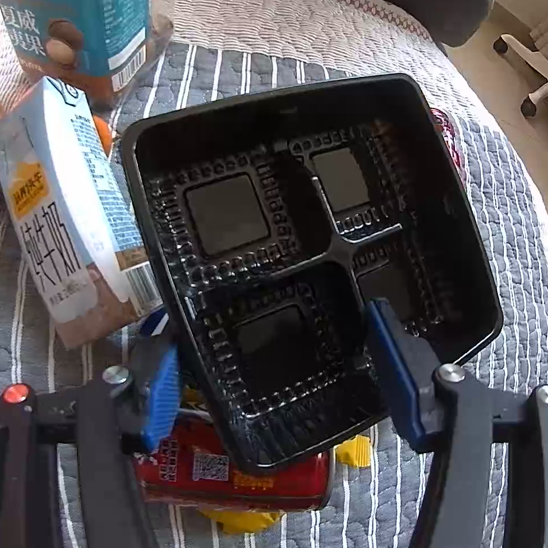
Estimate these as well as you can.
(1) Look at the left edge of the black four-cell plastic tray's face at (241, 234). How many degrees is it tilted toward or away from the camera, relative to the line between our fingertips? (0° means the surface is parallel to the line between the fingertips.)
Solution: 12 deg toward
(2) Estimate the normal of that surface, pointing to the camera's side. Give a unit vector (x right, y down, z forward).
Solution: x=0.20, y=-0.01, z=-0.98
